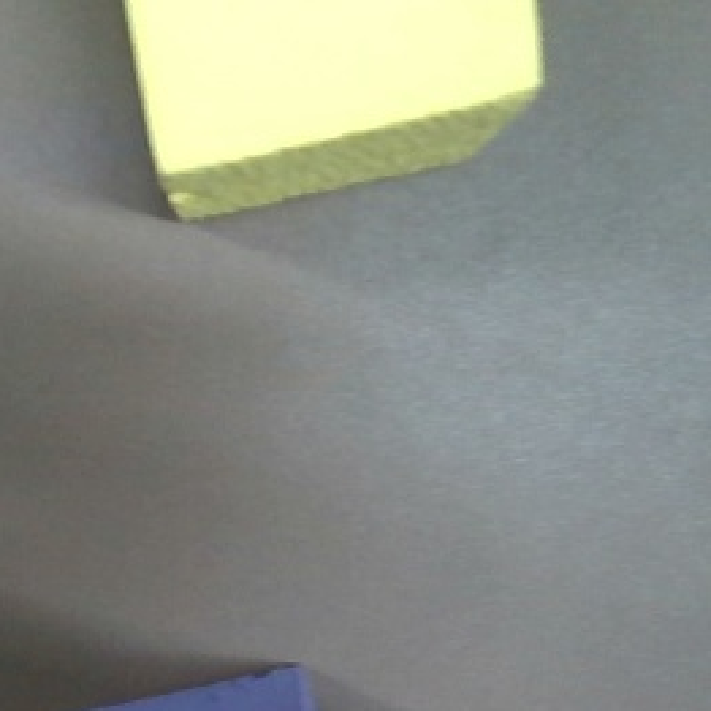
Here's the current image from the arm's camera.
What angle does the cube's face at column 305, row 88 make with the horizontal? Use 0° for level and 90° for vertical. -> 4 degrees
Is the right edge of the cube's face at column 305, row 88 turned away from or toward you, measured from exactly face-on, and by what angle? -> Away by 3 degrees
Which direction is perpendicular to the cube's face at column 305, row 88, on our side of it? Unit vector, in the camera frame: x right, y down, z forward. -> [0.10, 0.07, -0.99]
